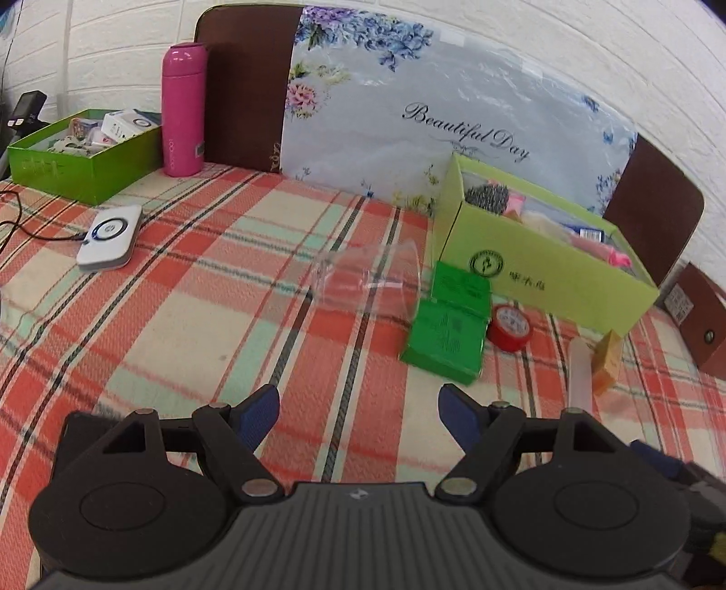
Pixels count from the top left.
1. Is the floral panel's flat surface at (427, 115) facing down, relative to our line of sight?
Yes.
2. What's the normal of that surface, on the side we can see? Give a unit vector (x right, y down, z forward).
x=-0.16, y=0.62, z=-0.77
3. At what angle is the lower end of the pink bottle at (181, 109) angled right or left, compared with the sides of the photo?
2° left.
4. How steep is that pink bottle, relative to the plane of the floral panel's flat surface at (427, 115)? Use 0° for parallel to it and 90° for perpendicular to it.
2°.
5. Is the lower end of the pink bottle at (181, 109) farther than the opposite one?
Yes.
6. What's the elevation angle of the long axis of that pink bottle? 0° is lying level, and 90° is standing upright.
89°.
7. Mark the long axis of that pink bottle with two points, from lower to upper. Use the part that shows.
(182, 177) and (186, 42)
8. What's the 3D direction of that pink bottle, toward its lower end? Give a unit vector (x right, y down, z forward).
x=-0.23, y=0.72, z=0.66
